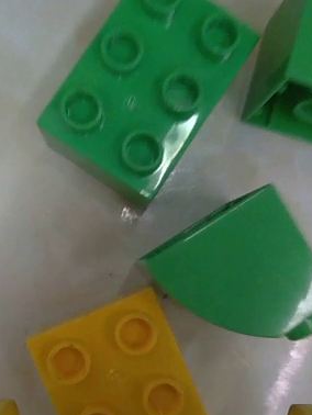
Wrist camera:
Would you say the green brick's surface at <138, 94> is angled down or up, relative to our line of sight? Up.
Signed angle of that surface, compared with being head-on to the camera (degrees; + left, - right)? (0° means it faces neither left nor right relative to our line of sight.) -3
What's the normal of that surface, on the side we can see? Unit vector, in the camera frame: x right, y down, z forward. (0.08, -0.10, -0.99)
